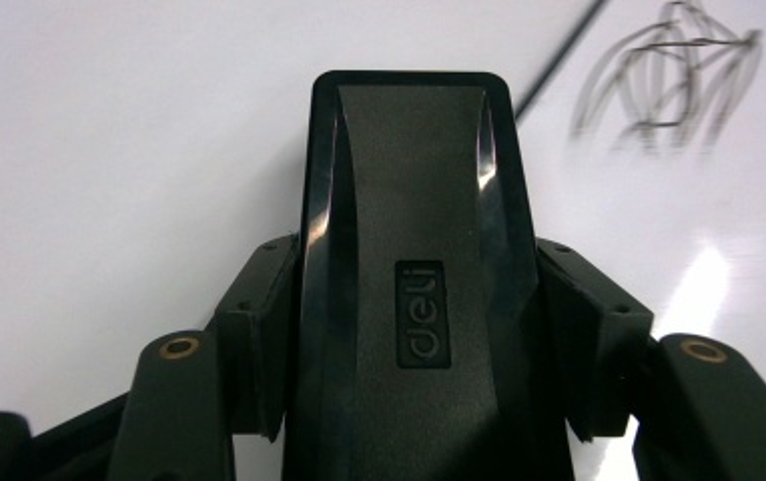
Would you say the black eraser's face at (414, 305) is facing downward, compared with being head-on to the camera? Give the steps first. Normal (right, down, forward): (0.06, -0.42, -0.90)
Result: no
